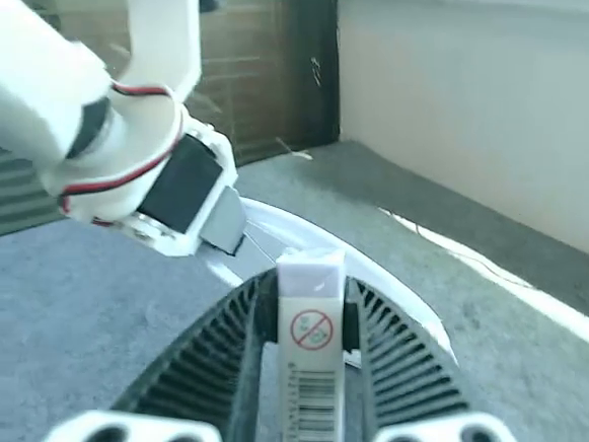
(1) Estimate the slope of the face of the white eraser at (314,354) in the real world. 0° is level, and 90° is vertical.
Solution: 67°
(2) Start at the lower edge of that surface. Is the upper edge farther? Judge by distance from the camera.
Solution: Nope
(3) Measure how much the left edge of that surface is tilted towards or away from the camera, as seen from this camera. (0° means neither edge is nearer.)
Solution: 4° away from the camera
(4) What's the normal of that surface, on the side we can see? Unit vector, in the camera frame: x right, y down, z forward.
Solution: [-0.12, 0.17, -0.98]
